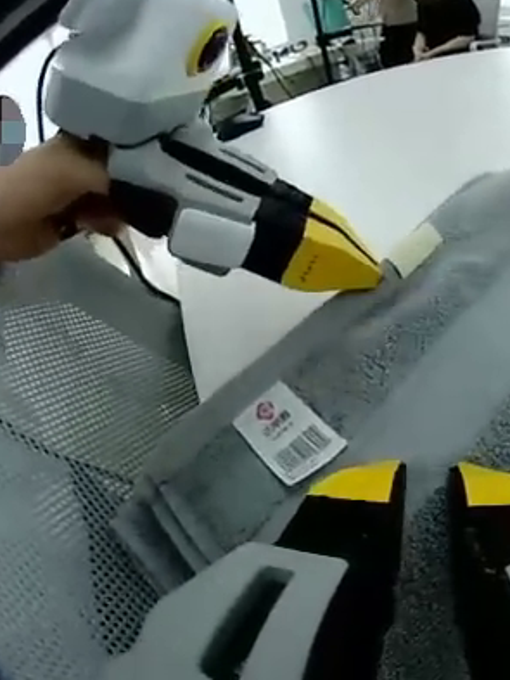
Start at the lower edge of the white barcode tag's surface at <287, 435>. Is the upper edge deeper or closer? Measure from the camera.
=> deeper
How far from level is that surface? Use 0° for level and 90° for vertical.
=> 1°
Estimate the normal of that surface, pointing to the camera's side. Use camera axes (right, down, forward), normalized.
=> x=-0.43, y=-0.66, z=-0.62
